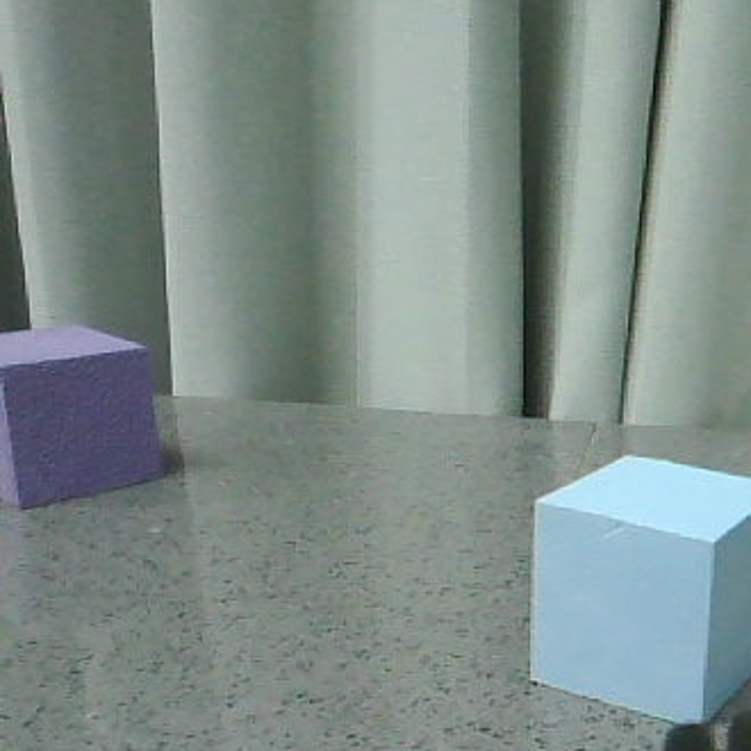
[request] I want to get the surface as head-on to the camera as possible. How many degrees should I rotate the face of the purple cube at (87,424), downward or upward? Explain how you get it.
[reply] Normal (right, down, forward): [0.62, 0.15, -0.77]
Result: Turn it up by 11 degrees.
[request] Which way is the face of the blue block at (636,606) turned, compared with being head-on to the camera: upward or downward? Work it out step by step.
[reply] Normal (right, down, forward): [-0.64, 0.17, -0.75]
Result: Down.
